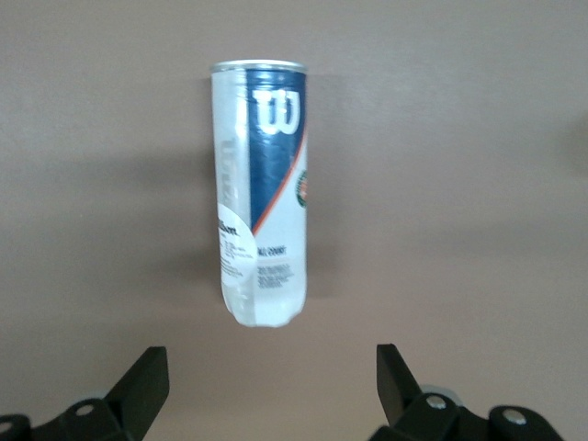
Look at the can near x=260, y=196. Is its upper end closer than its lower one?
yes
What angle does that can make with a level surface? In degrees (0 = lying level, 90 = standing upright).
1°
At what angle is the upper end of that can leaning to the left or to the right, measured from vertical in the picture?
1° left
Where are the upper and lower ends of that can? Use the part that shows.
x=259, y=59 and x=262, y=326
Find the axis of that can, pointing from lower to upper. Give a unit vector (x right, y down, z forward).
x=0.01, y=-0.97, z=-0.24
